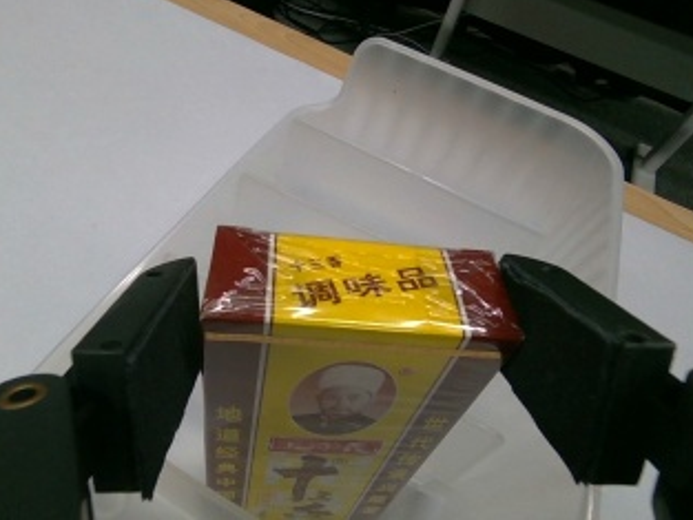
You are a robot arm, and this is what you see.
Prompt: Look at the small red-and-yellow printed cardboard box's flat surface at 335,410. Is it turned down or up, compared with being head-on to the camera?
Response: Down

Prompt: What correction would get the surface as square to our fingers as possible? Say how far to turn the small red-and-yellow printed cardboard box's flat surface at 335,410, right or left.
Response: Turn it 1° left

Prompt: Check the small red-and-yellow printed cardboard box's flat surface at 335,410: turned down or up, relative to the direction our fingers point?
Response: Down

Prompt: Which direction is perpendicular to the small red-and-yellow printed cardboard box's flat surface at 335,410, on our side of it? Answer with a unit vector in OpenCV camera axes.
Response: (0.07, 0.70, -0.71)

